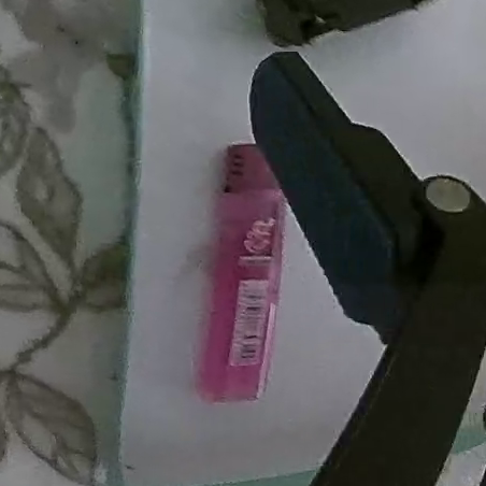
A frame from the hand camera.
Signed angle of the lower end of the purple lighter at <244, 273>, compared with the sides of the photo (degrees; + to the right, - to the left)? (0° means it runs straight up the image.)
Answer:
-5
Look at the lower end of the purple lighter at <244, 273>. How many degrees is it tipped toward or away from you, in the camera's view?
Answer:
5 degrees away.
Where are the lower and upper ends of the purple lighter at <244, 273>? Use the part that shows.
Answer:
<229, 401> and <251, 143>
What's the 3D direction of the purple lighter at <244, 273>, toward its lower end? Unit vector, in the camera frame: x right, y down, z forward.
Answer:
x=-0.03, y=1.00, z=0.03
